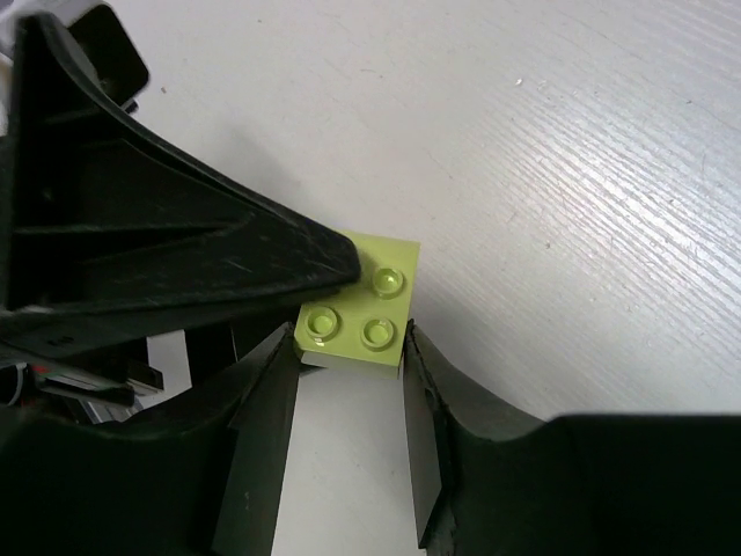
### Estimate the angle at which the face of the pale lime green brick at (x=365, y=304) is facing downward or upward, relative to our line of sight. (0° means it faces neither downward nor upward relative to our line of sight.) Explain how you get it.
Normal (right, down, forward): (0.04, -0.42, -0.91)
Result: Up by 21°

